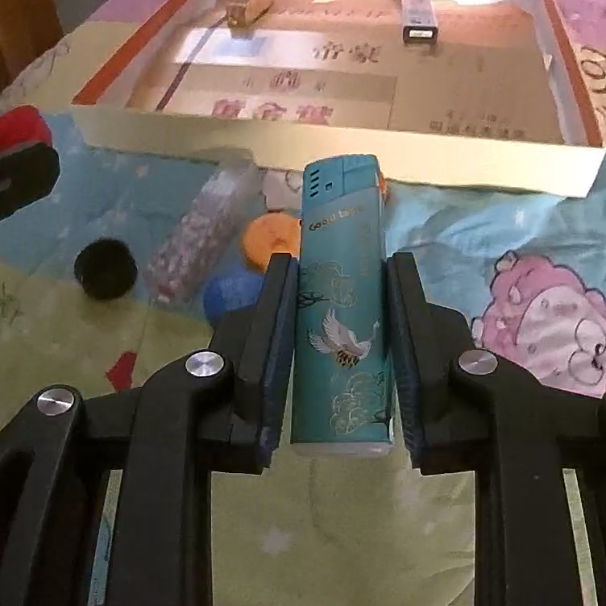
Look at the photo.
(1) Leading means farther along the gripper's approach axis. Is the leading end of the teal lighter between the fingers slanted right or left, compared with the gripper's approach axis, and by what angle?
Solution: 1 degree left.
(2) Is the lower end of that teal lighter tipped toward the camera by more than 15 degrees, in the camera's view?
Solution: Yep.
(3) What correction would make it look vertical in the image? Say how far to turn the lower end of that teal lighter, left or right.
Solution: Turn it 1 degree left.
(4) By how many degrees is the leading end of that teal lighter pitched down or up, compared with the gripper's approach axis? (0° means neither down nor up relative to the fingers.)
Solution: 33 degrees up.
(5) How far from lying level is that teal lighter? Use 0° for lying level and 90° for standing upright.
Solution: 7 degrees.
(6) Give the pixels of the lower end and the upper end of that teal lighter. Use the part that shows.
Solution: [344, 456] and [340, 155]
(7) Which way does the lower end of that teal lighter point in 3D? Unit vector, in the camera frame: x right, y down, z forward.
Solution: (-0.03, 0.92, -0.40)
